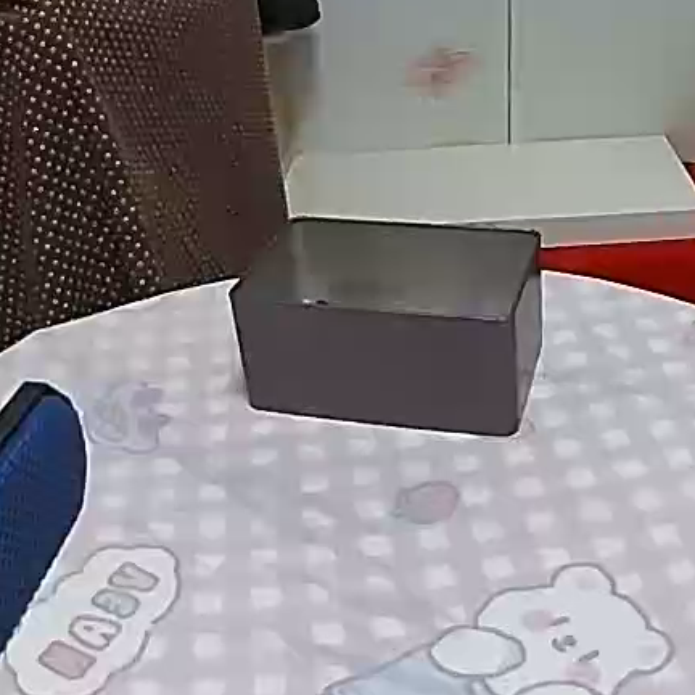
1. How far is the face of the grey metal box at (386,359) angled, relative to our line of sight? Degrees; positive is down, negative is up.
34
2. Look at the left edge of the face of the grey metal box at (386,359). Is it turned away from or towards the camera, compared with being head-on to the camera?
away
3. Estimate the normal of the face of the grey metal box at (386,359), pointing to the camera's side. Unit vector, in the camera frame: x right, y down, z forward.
(-0.31, 0.53, -0.79)
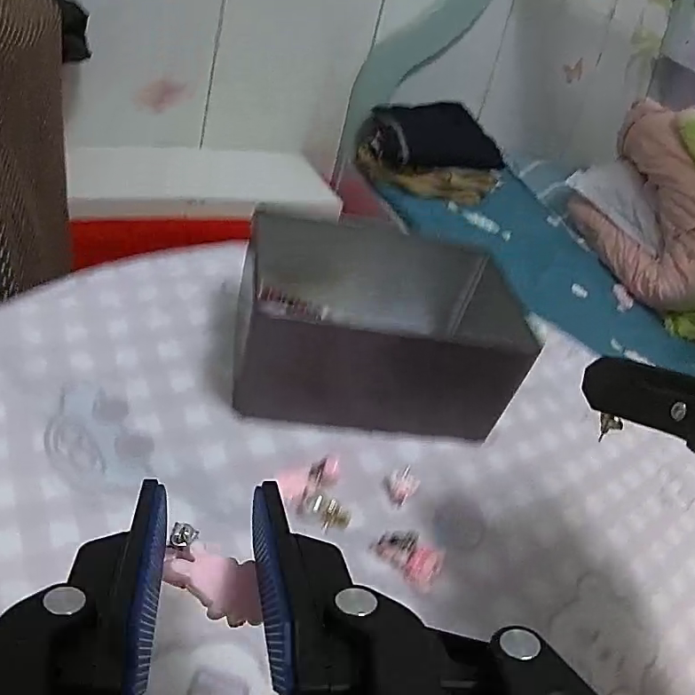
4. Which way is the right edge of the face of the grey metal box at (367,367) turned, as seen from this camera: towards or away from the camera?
away
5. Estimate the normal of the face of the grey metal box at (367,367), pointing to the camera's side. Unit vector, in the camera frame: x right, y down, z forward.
(0.12, 0.66, -0.75)
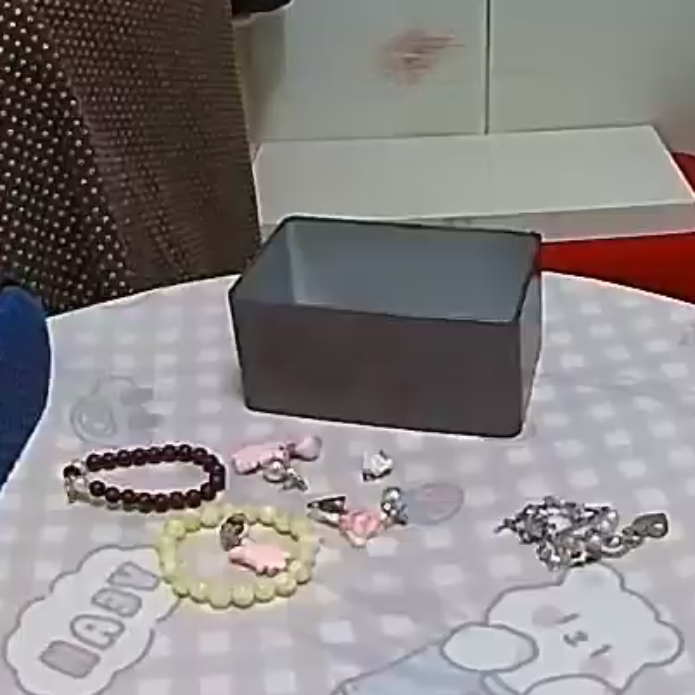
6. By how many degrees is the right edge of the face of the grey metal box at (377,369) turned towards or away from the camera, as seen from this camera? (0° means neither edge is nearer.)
17 degrees towards
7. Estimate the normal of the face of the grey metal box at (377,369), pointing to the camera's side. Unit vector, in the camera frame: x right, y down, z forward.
(-0.28, 0.51, -0.81)
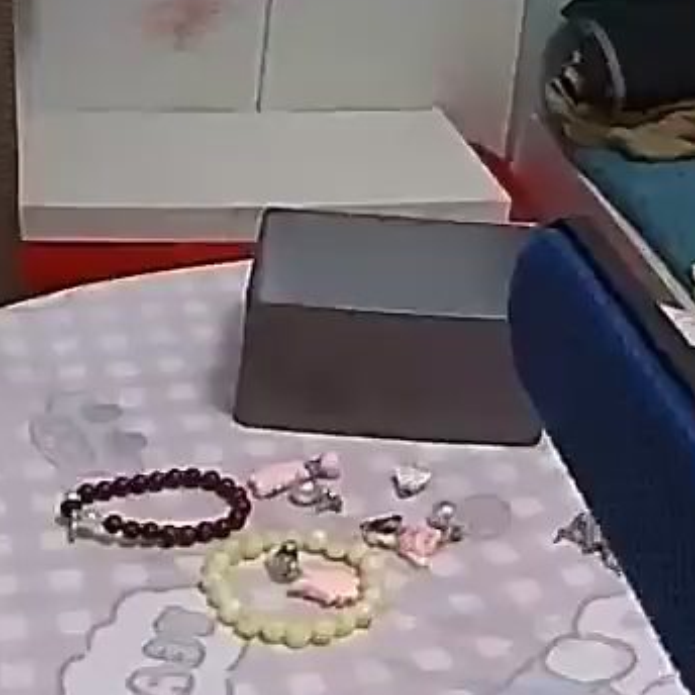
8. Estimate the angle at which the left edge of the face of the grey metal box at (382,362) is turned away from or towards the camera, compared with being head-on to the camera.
1 degree away
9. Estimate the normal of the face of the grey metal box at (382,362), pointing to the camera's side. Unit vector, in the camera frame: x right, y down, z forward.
(-0.03, 0.52, -0.85)
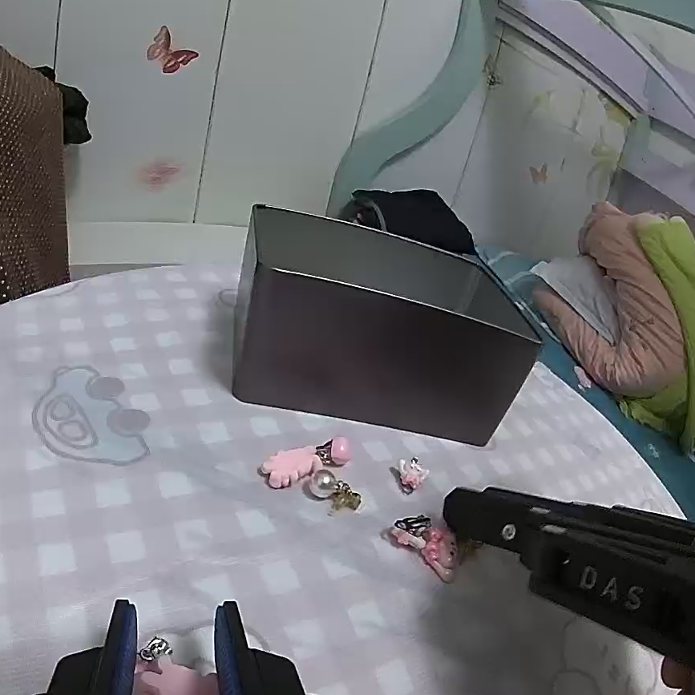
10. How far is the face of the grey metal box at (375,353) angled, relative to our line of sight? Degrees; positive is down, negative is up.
34
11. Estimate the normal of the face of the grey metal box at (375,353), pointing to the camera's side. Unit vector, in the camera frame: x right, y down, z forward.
(0.15, 0.53, -0.83)
